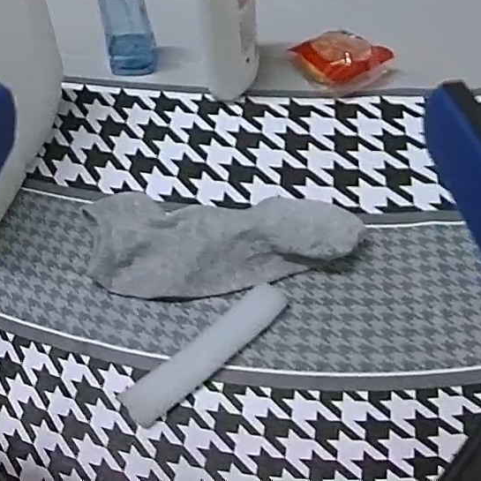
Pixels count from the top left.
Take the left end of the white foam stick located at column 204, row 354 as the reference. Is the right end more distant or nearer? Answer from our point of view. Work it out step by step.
Ends: right column 282, row 289; left column 121, row 413
Axis, left to right (right, down, forward): (0.71, -0.61, 0.34)
Result: more distant
